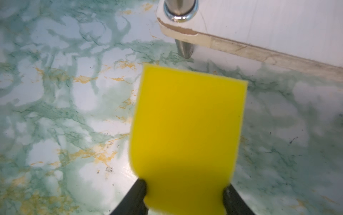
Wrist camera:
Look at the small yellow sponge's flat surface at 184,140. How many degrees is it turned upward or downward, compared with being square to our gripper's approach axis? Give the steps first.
Normal (right, down, forward): x=-0.18, y=-0.06, z=-0.98
Fingers: x=0.06, y=-0.47, z=0.88
Result: 31 degrees upward.

